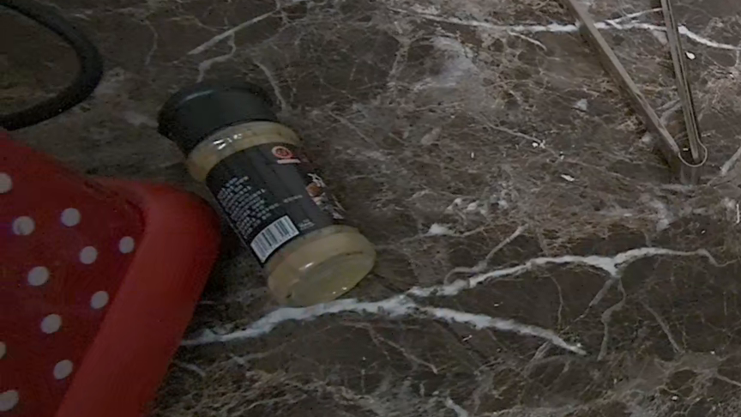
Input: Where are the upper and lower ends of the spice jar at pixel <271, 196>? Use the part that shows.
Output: <199, 83> and <335, 298>
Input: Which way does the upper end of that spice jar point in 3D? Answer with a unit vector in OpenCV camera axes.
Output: x=-0.44, y=-0.77, z=0.46
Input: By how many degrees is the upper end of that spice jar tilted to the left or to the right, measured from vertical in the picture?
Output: 32° left
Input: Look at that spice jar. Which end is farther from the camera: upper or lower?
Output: Upper
